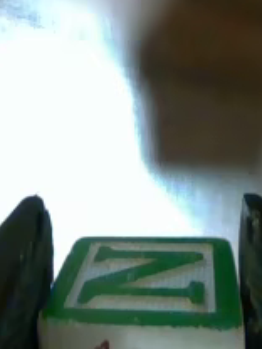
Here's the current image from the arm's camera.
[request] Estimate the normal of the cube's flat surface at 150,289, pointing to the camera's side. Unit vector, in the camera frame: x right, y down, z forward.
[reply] [-0.03, -0.92, -0.40]
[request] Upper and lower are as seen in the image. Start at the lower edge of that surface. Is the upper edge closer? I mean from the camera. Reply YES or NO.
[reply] NO
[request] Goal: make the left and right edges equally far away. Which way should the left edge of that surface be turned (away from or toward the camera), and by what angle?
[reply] Turn it toward the camera by 2 degrees
